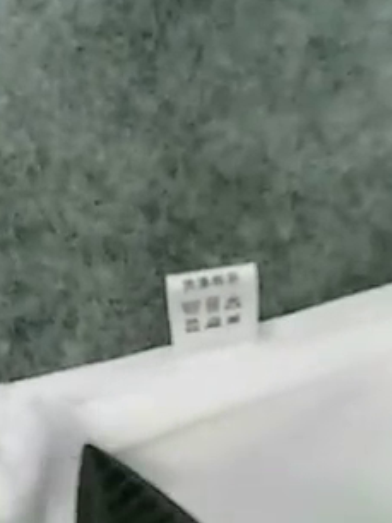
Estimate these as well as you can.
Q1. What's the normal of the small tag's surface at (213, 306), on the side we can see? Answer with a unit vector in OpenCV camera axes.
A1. [0.12, -0.01, -0.99]

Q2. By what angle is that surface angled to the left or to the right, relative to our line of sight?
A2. to the right by 8°

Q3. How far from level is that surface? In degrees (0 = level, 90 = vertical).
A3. 1°

